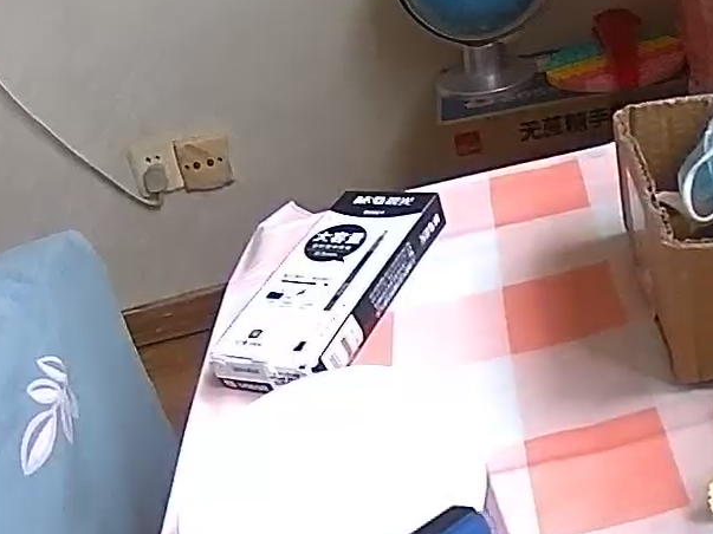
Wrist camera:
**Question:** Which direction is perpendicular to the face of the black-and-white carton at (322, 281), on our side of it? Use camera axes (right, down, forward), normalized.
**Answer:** x=-0.25, y=-0.82, z=-0.51

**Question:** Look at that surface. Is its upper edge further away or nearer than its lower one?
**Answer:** further away

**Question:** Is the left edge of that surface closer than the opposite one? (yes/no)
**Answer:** no

